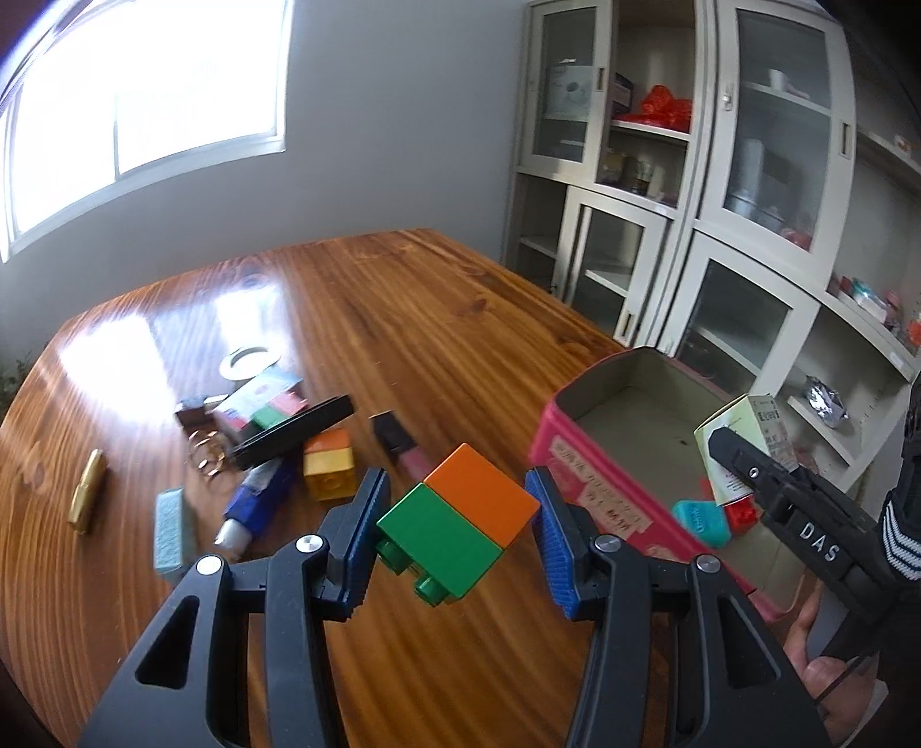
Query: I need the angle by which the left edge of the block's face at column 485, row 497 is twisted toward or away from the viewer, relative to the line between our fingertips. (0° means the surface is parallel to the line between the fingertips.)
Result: 6° toward.
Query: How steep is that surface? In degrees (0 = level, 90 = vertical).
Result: 13°.
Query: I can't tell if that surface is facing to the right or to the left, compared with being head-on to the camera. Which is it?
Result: Right.
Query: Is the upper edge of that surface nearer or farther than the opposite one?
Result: Farther.
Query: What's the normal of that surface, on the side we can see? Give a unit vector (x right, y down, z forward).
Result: [0.14, -0.65, -0.75]
